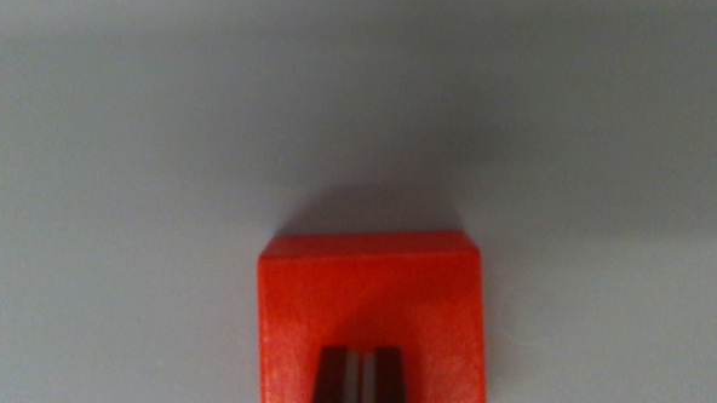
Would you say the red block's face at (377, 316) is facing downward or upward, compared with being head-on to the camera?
down
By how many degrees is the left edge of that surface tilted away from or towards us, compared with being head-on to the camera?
towards by 2 degrees
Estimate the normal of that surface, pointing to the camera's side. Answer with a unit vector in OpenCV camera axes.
[0.01, 0.13, -0.99]
